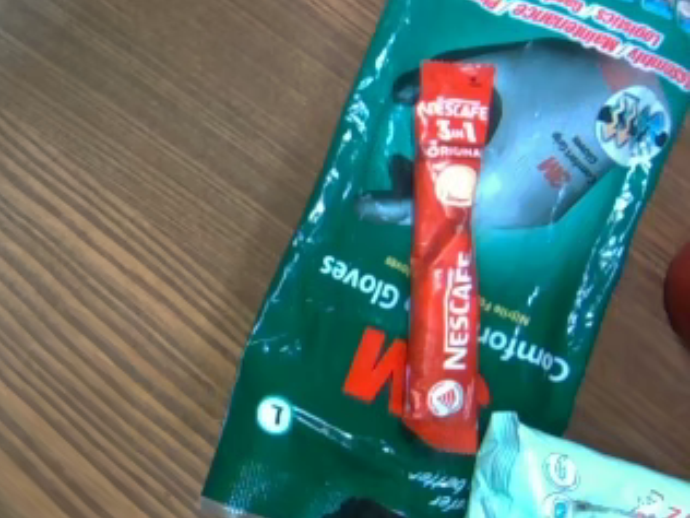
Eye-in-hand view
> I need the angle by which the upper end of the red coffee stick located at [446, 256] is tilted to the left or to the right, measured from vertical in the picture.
1° right
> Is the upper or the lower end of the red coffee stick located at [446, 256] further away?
Upper
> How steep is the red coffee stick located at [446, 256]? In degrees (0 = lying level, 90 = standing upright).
2°
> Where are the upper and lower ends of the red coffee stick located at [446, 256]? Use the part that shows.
[451, 59] and [441, 449]
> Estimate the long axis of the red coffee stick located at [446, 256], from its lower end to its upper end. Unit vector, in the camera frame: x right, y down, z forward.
(0.03, -0.99, 0.14)
